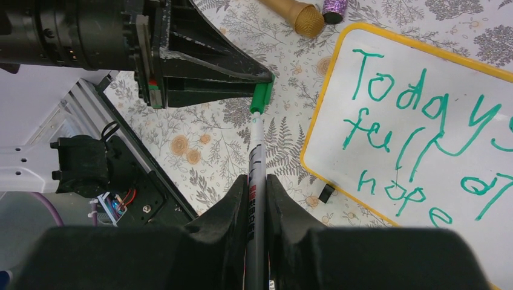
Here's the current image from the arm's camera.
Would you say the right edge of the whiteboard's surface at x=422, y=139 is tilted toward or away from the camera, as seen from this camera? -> Toward
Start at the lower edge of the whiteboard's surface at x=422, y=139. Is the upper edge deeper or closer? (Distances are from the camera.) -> Closer
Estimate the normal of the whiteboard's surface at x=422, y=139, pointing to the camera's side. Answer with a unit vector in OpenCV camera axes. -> [-0.63, 0.48, -0.61]
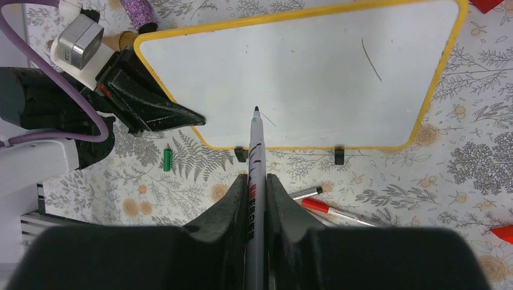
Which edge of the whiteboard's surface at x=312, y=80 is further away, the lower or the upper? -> The lower edge
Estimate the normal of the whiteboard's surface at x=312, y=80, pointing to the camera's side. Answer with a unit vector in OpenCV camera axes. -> [-0.12, 0.82, -0.57]
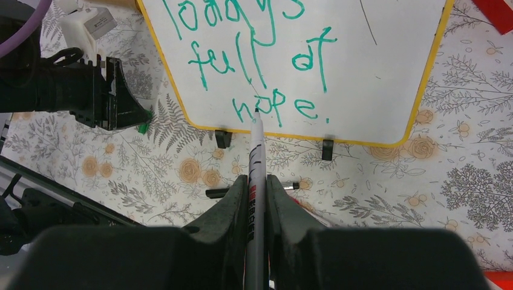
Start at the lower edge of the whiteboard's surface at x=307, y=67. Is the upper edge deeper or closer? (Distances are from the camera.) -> Closer
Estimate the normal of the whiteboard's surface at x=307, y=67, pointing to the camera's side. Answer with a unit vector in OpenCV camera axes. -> [-0.31, 0.68, -0.67]
